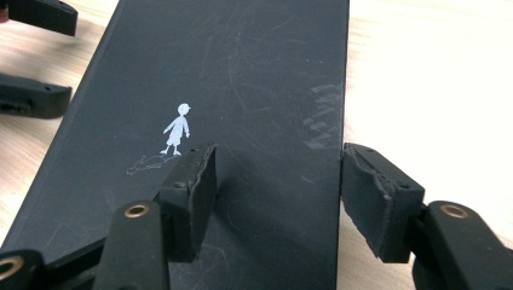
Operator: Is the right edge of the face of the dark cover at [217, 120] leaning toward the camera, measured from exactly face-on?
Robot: yes
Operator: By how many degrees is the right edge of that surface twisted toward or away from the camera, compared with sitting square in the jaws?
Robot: toward by 10 deg
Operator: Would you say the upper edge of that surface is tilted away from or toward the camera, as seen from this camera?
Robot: away
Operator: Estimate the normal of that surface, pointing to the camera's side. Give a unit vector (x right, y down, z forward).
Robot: [-0.17, -0.34, -0.92]
